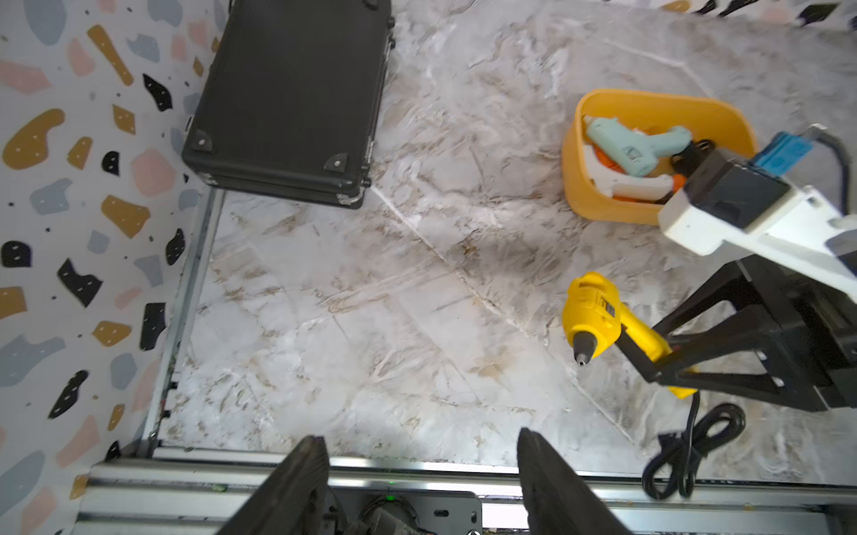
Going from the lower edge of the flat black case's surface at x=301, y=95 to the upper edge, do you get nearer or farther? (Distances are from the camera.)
Farther.

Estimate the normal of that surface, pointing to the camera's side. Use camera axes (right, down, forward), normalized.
[0.11, -0.26, -0.96]

